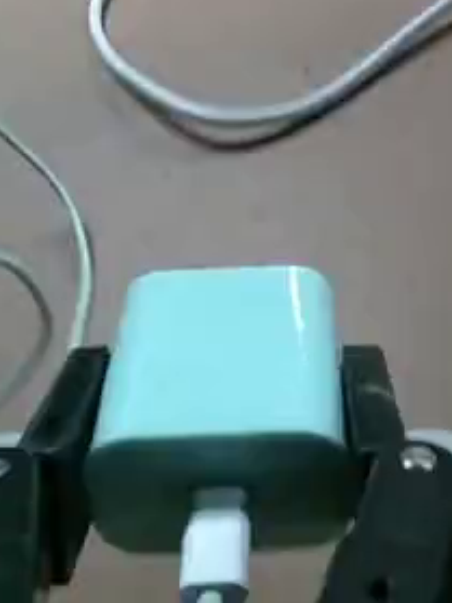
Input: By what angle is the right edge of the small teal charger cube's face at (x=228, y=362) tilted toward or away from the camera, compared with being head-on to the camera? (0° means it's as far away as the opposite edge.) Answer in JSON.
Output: {"direction": "toward", "degrees": 6}
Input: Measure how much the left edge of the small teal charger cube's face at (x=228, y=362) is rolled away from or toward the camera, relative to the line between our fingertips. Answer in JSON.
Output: {"direction": "away", "degrees": 2}
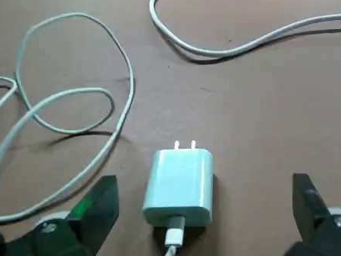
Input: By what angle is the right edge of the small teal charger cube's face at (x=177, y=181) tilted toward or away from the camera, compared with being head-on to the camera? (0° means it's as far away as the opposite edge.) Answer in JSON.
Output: {"direction": "toward", "degrees": 12}
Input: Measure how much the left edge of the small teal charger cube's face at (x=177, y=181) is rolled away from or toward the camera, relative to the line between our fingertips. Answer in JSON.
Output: {"direction": "away", "degrees": 3}
